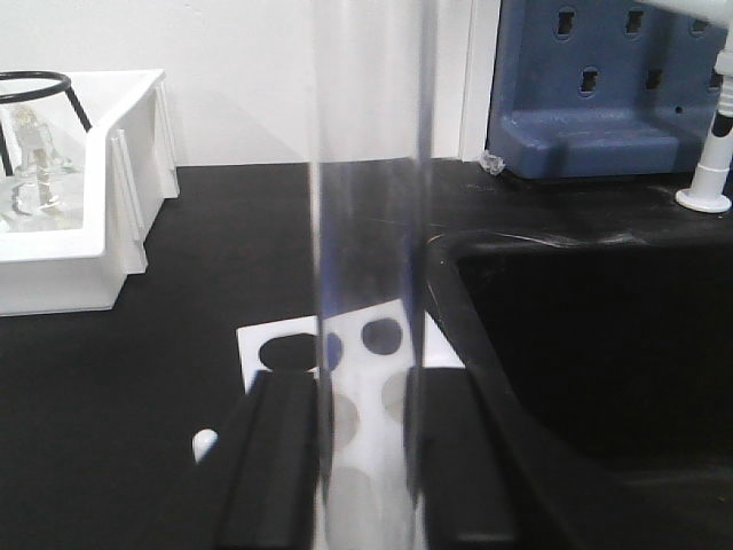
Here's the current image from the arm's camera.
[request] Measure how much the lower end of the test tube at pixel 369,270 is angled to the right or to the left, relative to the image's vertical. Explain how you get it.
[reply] Ends: lower 365,549; upper 372,0
Result: 1° to the left
